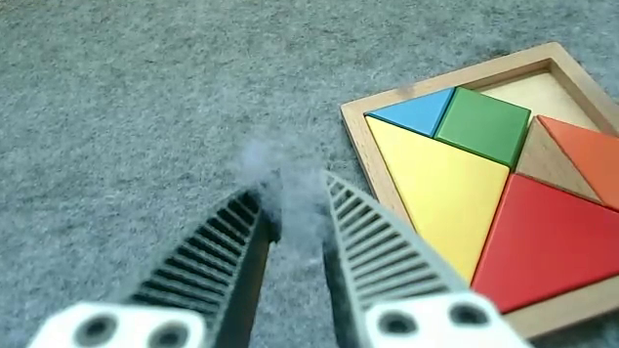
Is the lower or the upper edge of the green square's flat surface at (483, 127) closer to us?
Lower
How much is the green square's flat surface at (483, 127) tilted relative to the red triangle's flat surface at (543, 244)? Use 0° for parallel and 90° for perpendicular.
1°
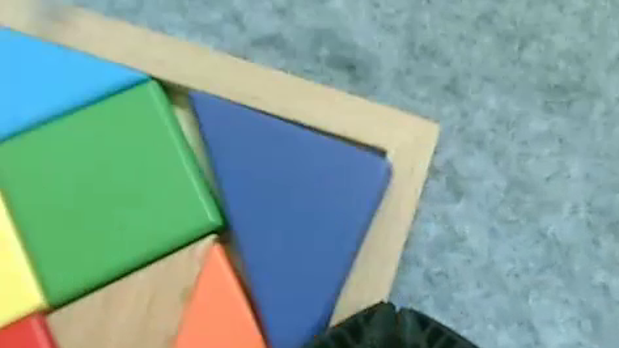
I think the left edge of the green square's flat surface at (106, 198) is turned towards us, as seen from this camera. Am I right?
No
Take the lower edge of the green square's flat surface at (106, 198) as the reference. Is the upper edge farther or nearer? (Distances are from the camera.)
Farther
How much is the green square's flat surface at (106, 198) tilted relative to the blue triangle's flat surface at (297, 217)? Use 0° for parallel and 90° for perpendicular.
1°
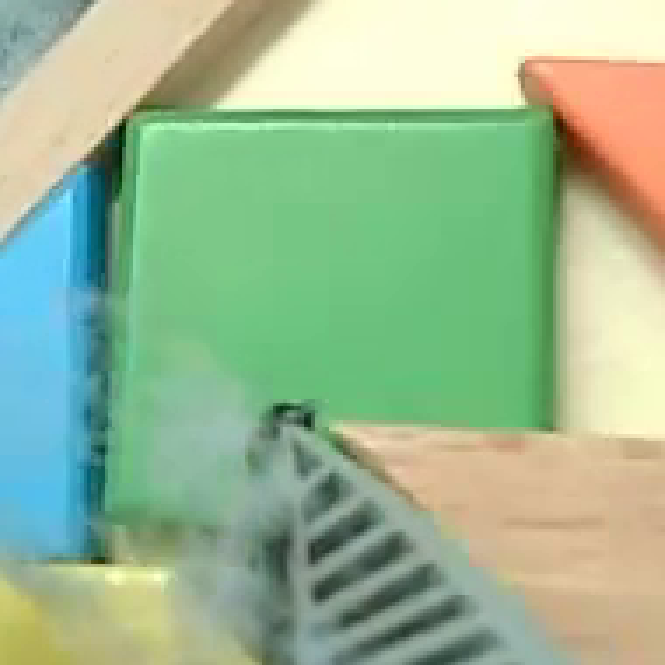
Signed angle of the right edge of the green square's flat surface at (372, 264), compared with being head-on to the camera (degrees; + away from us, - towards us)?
-2
